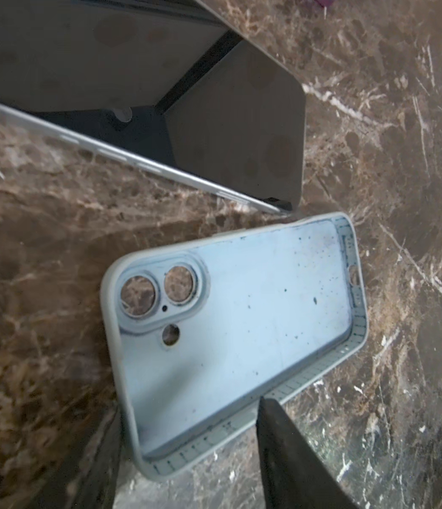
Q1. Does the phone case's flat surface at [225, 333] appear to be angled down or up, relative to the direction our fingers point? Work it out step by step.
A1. Normal (right, down, forward): x=0.61, y=-0.08, z=-0.79
Fingers: x=-0.11, y=-0.45, z=0.89
Result: up

